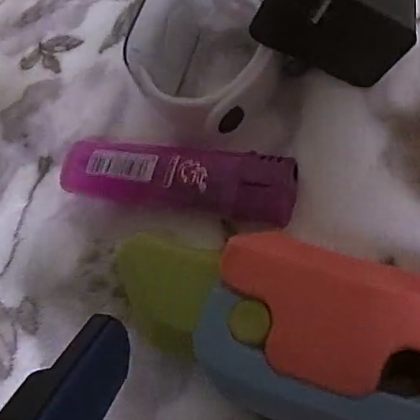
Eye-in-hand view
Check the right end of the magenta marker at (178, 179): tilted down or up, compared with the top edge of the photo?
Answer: Down.
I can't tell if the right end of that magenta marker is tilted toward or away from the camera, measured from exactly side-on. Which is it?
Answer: Toward.
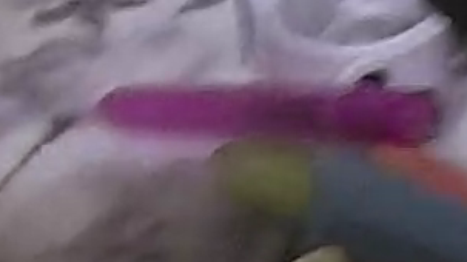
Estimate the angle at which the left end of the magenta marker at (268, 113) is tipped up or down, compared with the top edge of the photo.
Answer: 3° up.
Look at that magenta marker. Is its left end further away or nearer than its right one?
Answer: Further away.
